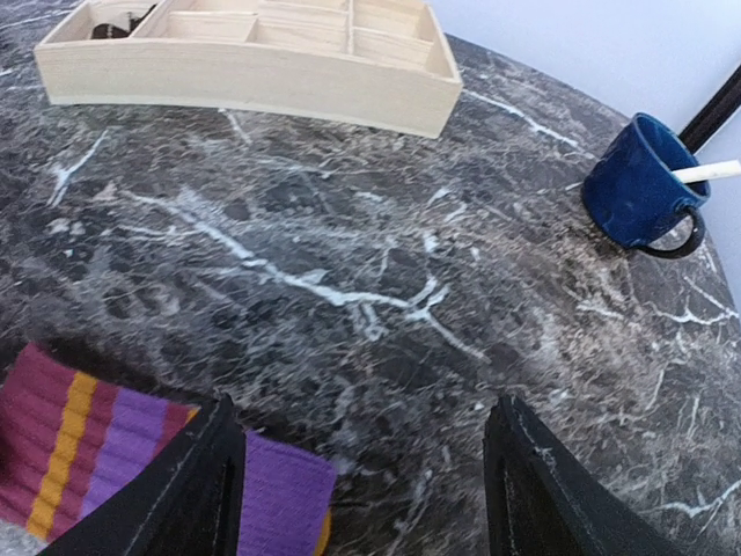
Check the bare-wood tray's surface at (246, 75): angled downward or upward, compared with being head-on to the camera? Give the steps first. Normal (right, down, forward): (0.03, 0.87, -0.50)
Result: Down
